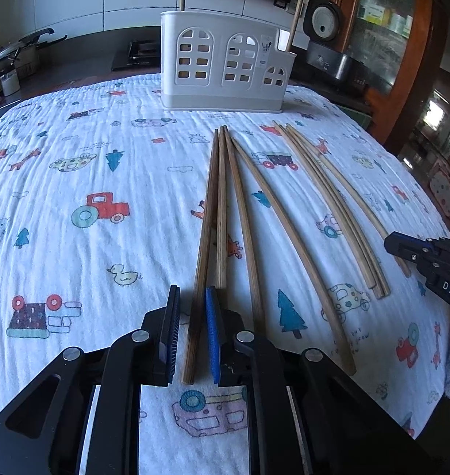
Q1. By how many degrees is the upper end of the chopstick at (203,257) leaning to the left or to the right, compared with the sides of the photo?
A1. 7° to the right.

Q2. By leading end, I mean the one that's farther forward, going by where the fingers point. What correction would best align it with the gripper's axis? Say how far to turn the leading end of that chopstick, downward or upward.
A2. Turn it 40° downward.

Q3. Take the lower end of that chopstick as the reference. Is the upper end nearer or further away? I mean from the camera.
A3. Further away.

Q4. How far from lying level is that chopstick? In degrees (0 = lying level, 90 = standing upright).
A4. 2°.

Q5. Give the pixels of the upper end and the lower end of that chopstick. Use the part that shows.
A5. (217,129) and (186,384)

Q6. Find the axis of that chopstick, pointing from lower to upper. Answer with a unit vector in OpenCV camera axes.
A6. (0.05, -0.82, 0.57)

